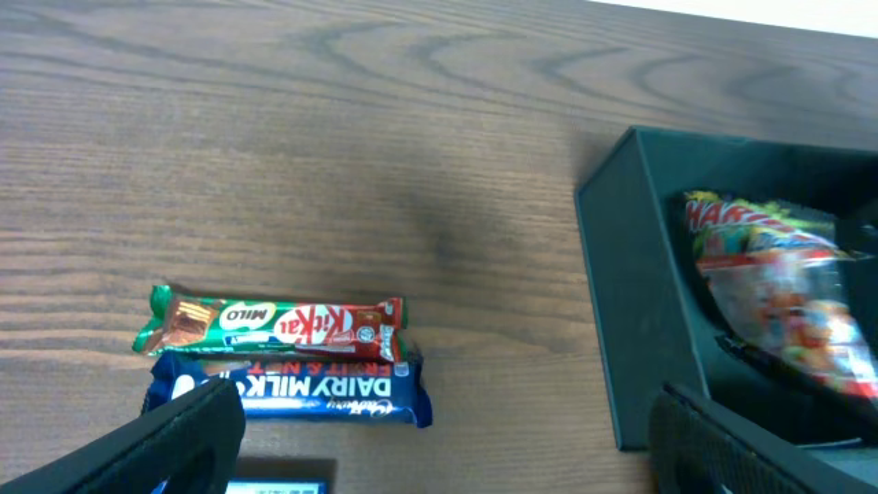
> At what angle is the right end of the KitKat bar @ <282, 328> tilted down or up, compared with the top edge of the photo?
down by 3°
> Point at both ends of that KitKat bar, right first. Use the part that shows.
<405, 334> and <137, 321>
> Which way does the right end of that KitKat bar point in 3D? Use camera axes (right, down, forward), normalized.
x=0.99, y=0.08, z=0.15
